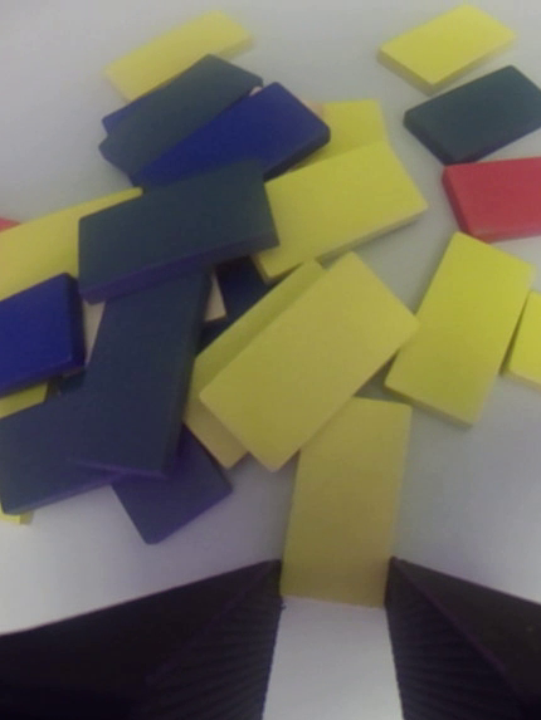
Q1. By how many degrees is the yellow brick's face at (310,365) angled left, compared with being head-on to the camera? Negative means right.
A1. -6

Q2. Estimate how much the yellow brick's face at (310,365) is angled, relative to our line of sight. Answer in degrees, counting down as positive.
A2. -8

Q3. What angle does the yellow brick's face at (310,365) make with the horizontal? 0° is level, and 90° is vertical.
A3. 13°

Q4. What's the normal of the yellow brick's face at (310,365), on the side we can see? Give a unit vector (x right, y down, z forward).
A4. [0.03, -0.15, -0.99]

